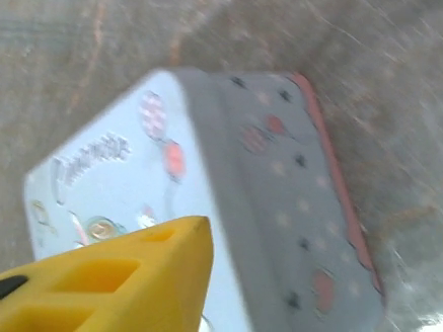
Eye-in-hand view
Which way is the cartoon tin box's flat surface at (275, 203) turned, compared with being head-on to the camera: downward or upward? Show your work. Normal (right, down, forward): x=0.56, y=-0.27, z=-0.78
Result: Upward.
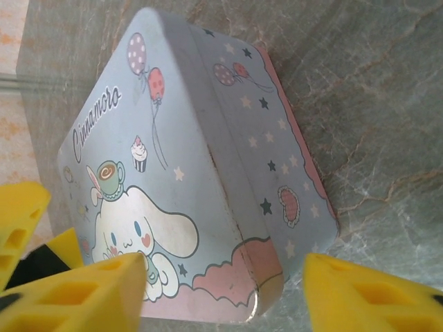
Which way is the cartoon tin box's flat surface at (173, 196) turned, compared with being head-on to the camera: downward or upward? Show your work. Normal (right, down, forward): x=-0.70, y=0.14, z=-0.70
Result: Downward.
